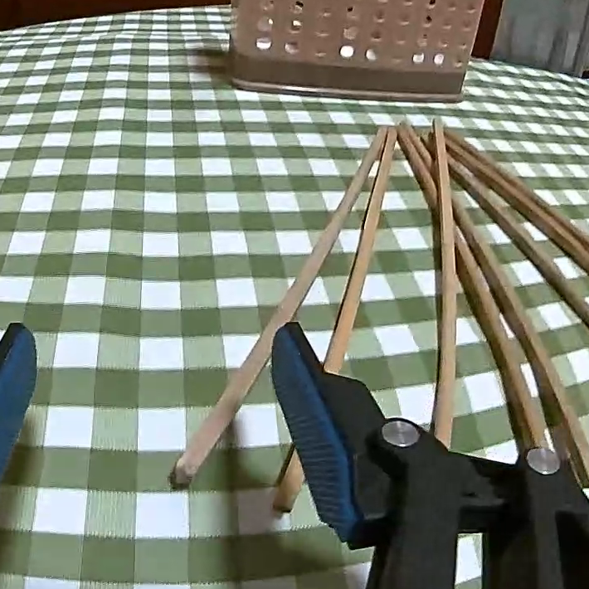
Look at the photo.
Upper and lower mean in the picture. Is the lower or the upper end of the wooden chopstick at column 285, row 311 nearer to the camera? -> The lower end
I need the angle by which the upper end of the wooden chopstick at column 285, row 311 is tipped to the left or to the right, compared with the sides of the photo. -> To the right by 31 deg
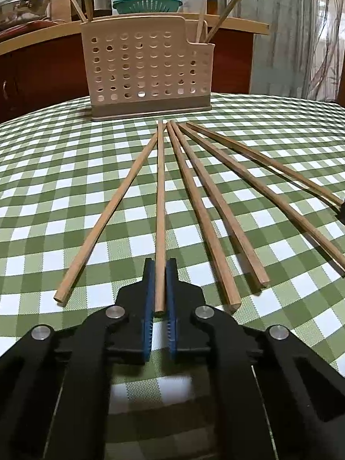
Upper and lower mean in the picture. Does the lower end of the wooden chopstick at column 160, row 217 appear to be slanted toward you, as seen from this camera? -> Yes
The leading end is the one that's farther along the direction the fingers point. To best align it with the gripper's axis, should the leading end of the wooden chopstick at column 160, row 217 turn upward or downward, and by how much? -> Turn it downward by 24 deg
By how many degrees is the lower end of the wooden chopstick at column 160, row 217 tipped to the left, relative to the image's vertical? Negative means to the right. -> 0
